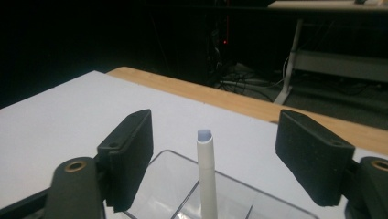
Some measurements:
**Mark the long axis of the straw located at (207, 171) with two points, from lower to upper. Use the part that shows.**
(210, 218) and (204, 129)

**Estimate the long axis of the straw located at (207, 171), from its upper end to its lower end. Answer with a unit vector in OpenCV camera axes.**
(0.07, 0.98, 0.17)

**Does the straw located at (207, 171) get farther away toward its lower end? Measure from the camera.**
yes

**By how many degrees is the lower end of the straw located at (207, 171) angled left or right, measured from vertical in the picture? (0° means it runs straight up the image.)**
4 degrees right

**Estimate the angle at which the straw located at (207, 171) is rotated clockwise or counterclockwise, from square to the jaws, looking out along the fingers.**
5 degrees counterclockwise

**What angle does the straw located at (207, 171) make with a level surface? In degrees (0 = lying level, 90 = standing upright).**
66 degrees

